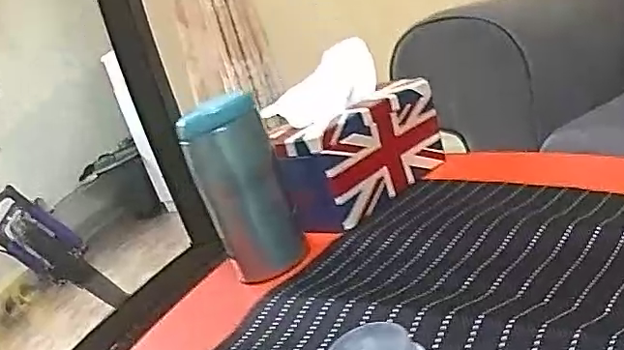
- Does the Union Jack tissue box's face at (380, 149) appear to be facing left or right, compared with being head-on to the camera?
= Right.
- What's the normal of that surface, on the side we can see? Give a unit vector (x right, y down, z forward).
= x=0.67, y=-0.02, z=-0.74
